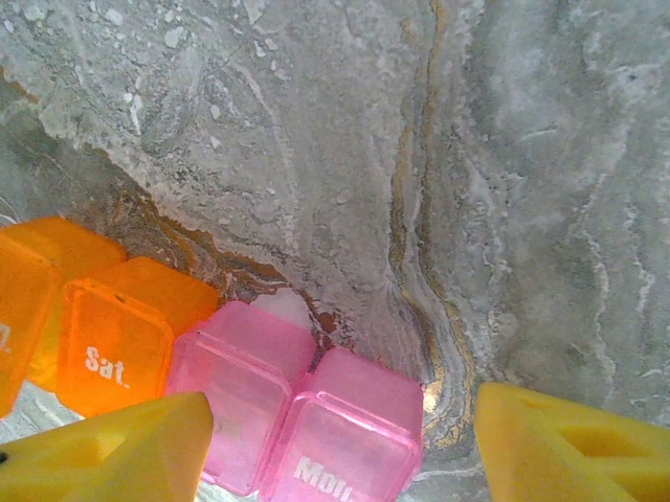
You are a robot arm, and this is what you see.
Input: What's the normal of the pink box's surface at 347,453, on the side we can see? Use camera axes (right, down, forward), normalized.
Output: (-0.17, 0.15, -0.97)
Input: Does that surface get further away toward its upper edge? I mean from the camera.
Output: no
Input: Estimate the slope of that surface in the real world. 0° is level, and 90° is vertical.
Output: 11 degrees
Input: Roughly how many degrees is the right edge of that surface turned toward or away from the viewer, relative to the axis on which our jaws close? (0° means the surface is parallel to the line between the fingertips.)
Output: 9 degrees toward
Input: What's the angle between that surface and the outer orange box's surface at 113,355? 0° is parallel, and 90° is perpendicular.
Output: 6 degrees
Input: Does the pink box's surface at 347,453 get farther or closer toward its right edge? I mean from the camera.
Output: closer
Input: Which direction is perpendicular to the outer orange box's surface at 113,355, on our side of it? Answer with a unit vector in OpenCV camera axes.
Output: (-0.23, 0.24, -0.94)
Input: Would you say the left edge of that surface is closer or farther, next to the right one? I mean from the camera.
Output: farther
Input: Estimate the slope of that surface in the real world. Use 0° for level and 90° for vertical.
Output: 4 degrees
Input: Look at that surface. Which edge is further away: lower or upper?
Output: lower
